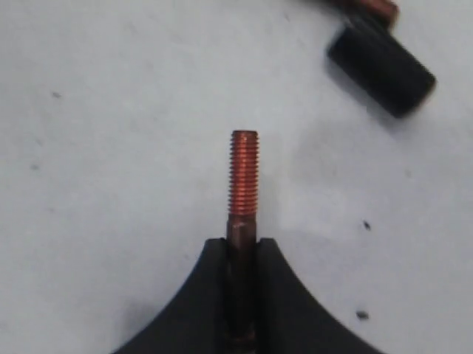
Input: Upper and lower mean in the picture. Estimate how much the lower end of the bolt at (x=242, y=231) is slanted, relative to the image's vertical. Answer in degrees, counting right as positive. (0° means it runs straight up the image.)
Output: -2
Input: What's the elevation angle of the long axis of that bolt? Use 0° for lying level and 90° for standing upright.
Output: 8°
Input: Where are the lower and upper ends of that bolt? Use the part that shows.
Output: (x=237, y=345) and (x=246, y=131)
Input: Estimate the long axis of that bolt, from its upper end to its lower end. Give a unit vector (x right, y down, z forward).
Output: (-0.04, 1.00, -0.02)
